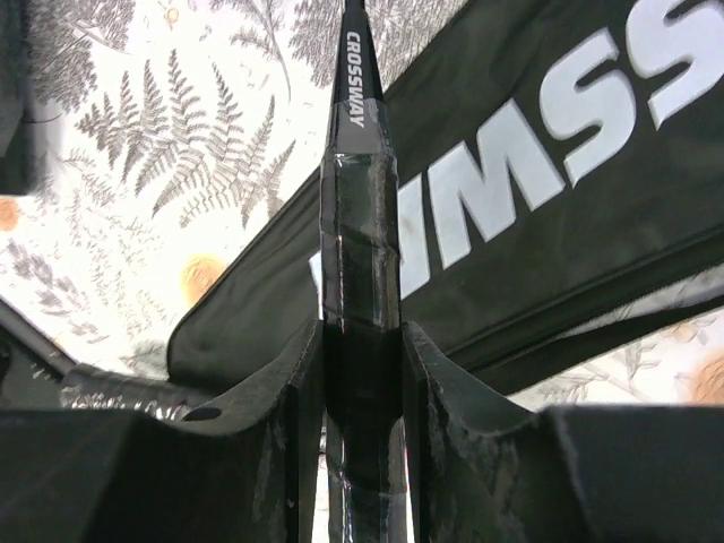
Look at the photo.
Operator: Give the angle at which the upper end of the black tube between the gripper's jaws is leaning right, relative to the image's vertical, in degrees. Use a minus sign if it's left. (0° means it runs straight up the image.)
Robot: -2
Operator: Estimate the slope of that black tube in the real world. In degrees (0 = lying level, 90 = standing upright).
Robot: 10°
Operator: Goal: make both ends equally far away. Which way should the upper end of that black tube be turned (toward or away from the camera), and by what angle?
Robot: turn it toward the camera by 4°
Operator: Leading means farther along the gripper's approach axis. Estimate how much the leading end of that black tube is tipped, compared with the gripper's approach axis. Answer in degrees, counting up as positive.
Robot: 38
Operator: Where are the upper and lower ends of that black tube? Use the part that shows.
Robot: (352, 0) and (369, 542)
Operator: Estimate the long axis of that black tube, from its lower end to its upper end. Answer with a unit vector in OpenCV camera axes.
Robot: [-0.03, -1.00, 0.05]
